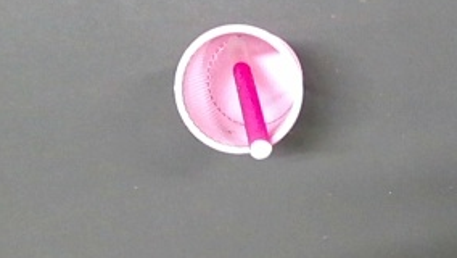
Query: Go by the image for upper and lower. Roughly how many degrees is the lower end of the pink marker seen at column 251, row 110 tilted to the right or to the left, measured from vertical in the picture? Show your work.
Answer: Ends: lower column 264, row 158; upper column 239, row 61
Result: To the right by 14°
